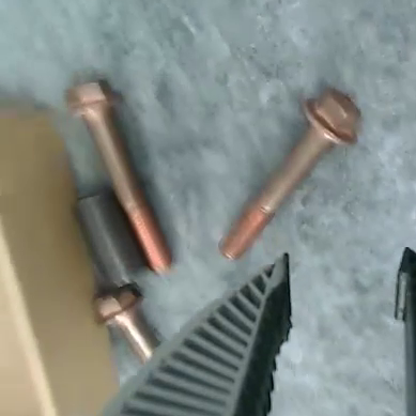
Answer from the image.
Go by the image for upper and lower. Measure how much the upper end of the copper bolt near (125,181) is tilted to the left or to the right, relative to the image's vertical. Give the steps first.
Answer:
Ends: upper (84,84); lower (163,271)
Result: Left by 23°.
